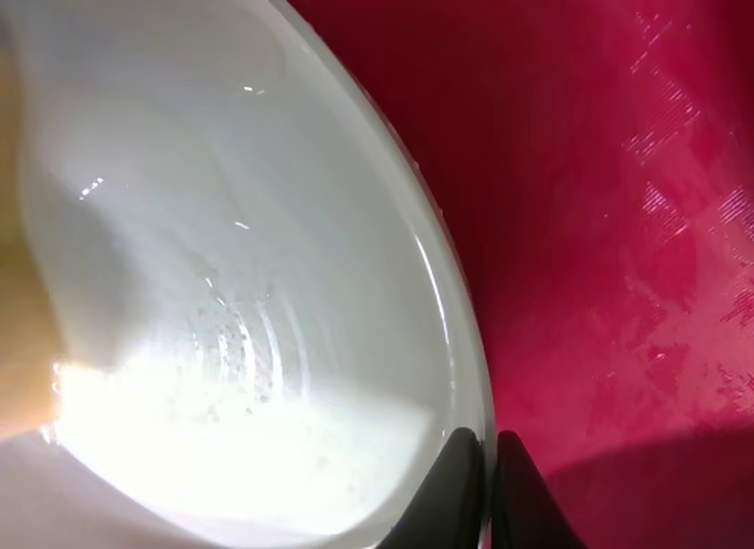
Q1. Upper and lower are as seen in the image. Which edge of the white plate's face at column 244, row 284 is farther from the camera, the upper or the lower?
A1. lower

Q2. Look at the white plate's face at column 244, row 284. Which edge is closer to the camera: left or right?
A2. right

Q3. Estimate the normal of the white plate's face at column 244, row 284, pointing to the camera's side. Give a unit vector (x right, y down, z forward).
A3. x=-0.41, y=0.34, z=-0.85

